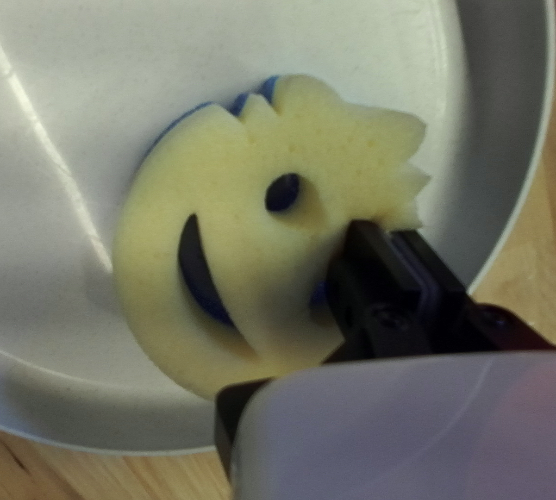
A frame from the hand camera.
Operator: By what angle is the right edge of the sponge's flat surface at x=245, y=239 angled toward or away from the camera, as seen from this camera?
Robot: Away by 4°.
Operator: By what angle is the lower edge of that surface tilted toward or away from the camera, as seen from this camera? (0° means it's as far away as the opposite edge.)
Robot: Away by 12°.
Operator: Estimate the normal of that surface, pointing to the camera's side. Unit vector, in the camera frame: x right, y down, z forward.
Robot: x=0.14, y=0.22, z=-0.97
